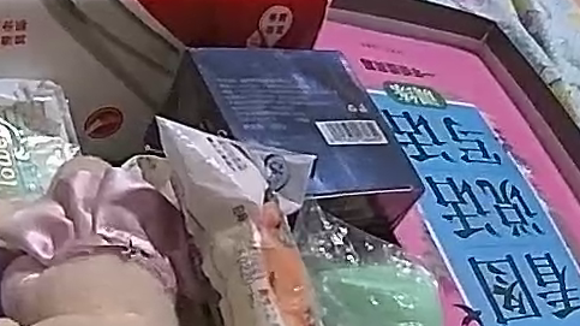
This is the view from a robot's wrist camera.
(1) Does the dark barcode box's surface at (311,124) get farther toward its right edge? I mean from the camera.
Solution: yes
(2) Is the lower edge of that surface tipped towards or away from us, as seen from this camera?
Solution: towards
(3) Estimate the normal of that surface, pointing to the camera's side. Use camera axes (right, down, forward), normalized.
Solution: x=0.41, y=-0.65, z=-0.64
